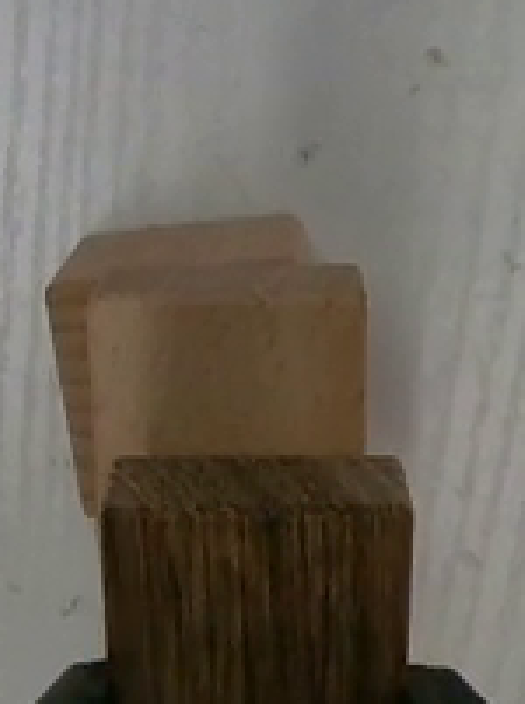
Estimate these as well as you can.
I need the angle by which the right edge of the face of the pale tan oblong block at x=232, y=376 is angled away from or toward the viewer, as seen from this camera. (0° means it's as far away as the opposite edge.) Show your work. Normal (right, down, forward): (-0.08, -0.10, -0.99)
Result: 6° toward the viewer
